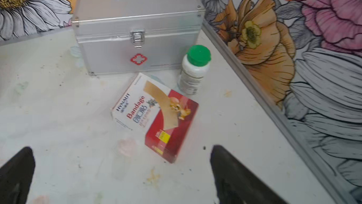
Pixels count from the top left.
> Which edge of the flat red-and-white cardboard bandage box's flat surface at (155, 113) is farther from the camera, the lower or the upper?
Upper
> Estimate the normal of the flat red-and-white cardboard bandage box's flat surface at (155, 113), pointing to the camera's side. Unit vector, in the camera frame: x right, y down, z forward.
[0.21, -0.47, -0.86]
